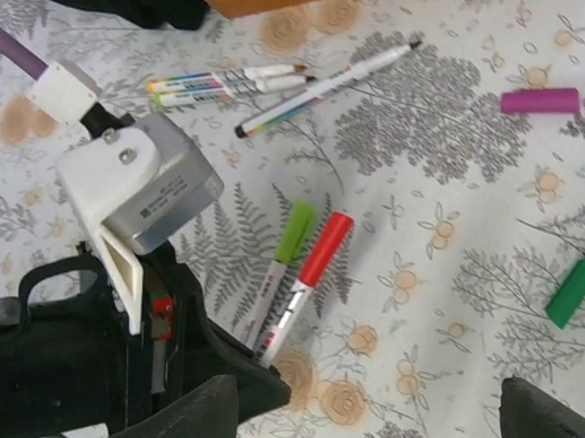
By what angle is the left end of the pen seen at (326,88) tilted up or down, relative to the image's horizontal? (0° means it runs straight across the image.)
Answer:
27 deg down
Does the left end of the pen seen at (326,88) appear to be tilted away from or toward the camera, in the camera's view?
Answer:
away
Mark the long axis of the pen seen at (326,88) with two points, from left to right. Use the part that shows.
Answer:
(236,135) and (419,39)
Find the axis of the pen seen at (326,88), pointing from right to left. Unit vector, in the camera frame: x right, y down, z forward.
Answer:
[-0.83, 0.37, 0.42]
